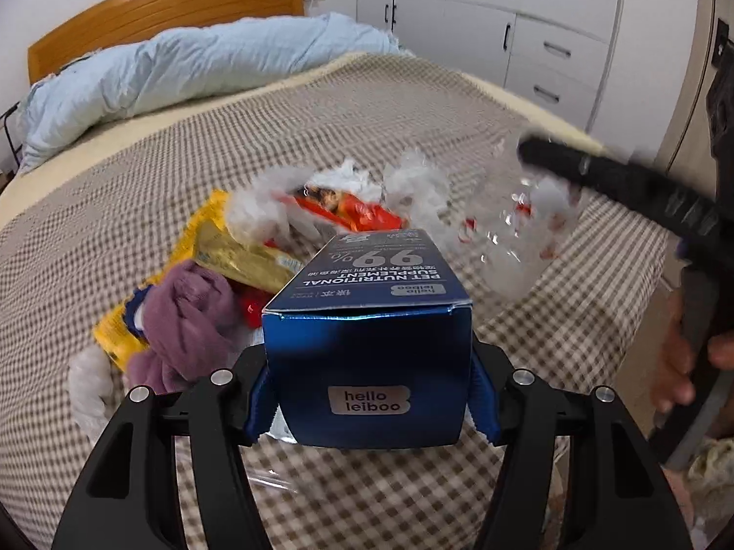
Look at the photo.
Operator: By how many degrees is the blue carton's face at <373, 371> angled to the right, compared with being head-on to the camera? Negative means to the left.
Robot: -2
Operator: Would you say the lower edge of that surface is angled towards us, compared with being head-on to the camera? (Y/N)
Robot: N
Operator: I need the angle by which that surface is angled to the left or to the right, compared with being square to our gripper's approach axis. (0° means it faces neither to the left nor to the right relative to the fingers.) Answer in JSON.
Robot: {"direction": "left", "degrees": 3}
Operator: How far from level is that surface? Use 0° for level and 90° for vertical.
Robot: 55 degrees.
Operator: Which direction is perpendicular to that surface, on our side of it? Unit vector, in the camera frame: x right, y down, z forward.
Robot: [-0.06, 0.30, -0.95]
